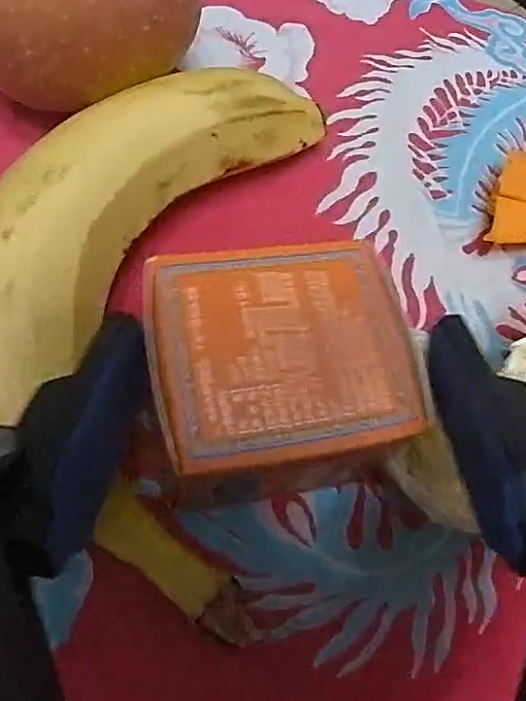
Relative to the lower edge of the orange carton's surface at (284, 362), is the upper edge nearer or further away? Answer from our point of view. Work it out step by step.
Normal (right, down, forward): x=0.11, y=-0.34, z=-0.93
Result: further away
